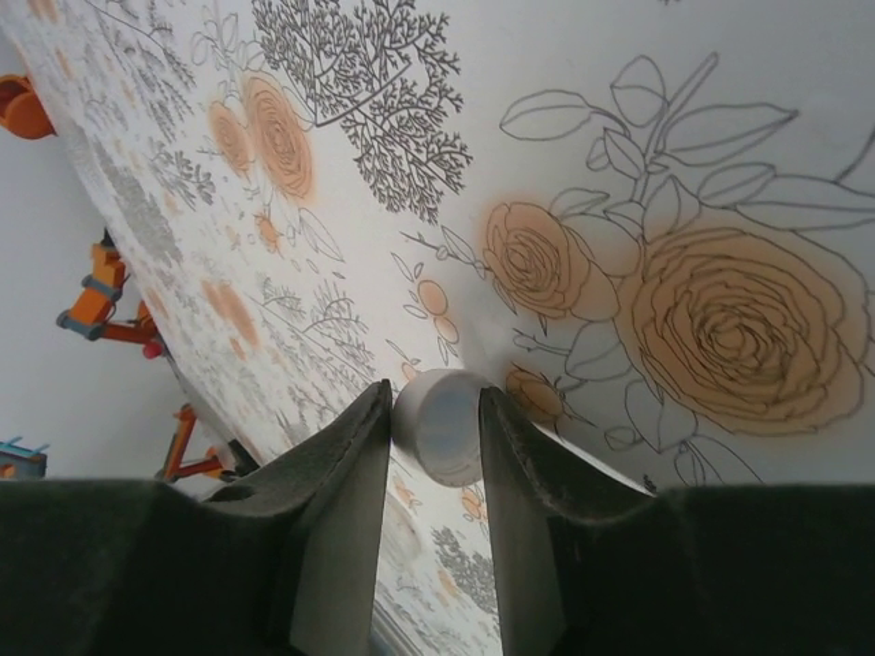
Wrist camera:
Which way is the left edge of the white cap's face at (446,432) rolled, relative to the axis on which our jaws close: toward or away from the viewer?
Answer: toward
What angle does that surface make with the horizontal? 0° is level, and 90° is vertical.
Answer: 82 degrees
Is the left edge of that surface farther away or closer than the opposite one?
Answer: closer
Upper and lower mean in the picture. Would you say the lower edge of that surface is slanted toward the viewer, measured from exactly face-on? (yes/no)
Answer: no
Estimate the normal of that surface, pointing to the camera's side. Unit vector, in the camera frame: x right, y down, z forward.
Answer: (0.49, 0.12, -0.87)
